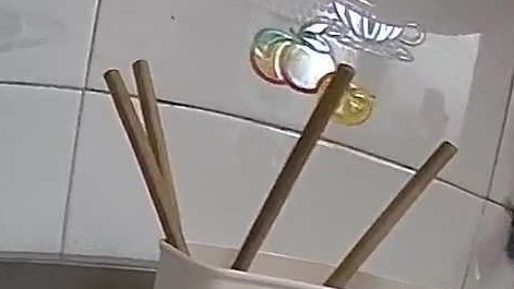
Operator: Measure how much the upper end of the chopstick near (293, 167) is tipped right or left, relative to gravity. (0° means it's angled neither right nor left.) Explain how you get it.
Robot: Ends: upper (348, 64); lower (238, 271)
Axis, lower to upper (right, down, forward): [0.38, -0.83, -0.41]
Up: [0.21, -0.98, 0.03]
Result: right by 14°
